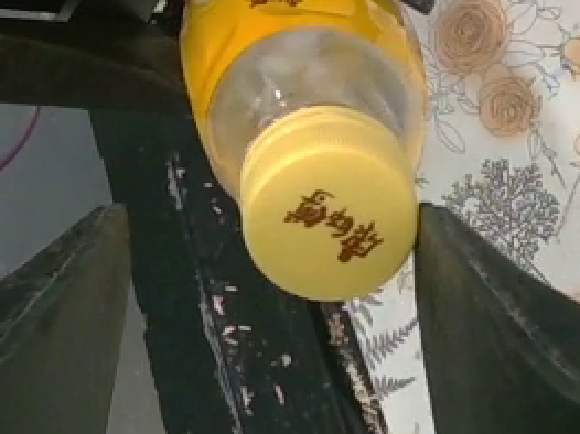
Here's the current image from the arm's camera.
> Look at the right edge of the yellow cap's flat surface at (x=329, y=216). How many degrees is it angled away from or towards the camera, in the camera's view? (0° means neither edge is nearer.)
away from the camera by 3°
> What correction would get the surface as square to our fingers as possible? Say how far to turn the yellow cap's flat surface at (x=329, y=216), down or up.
turn it down by 31°
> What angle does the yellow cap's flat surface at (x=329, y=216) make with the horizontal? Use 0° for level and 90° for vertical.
52°
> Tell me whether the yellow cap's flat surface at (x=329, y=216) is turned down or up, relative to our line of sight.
down
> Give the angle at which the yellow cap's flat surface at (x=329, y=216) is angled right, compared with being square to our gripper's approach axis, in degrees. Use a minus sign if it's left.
1
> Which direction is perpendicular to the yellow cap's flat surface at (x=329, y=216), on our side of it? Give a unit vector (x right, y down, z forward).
x=0.01, y=0.43, z=-0.90
